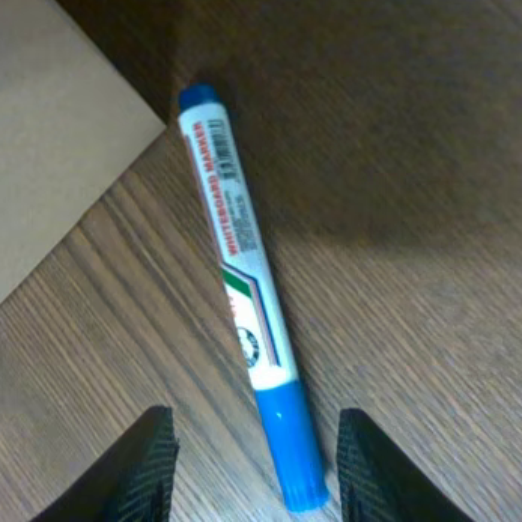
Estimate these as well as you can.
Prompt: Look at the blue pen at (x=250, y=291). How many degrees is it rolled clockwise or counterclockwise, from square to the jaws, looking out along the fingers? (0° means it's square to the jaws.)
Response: counterclockwise by 19 degrees

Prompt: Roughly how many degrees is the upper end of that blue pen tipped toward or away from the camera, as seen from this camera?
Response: away by 3 degrees

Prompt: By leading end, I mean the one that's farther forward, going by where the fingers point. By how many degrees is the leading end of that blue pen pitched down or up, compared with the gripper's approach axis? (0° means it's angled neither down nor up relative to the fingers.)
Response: up by 59 degrees

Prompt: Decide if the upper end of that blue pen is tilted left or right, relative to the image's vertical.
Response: left

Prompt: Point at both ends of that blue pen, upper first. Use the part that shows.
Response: (x=193, y=85) and (x=311, y=509)

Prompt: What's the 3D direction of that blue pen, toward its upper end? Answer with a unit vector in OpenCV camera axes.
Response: (-0.27, -0.96, 0.09)

